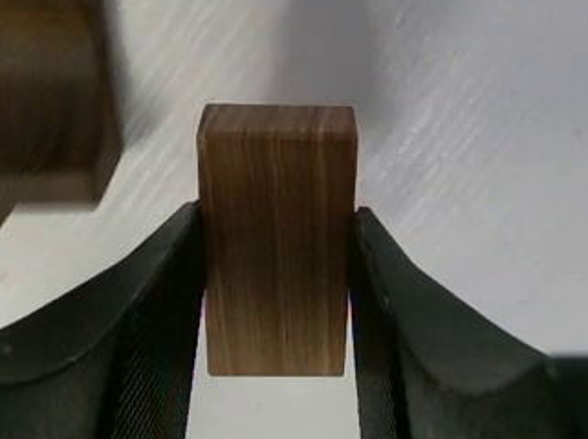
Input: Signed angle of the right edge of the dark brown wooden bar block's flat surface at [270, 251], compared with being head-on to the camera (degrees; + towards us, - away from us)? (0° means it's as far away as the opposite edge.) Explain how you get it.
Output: Normal (right, down, forward): [-0.03, 0.51, -0.86]
Result: 4
